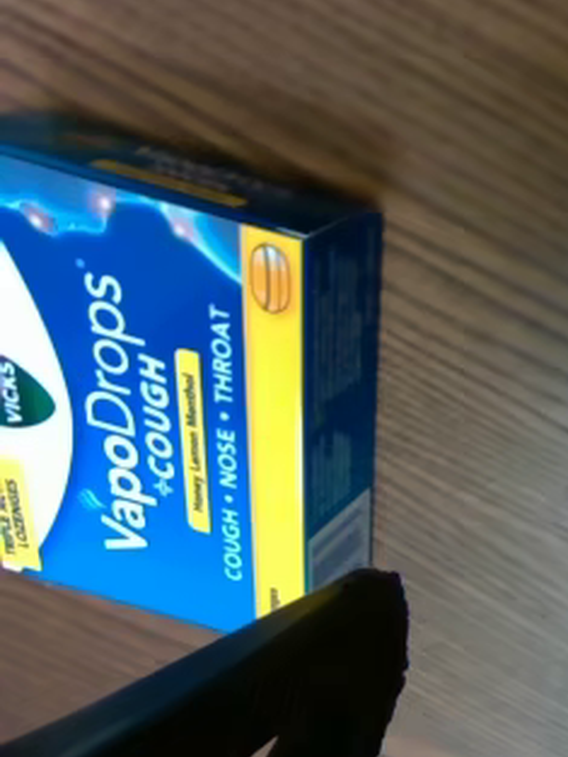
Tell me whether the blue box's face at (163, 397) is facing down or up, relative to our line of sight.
Down.
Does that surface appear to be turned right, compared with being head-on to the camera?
Nope.
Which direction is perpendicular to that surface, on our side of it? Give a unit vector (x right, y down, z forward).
(-0.59, 0.41, -0.70)
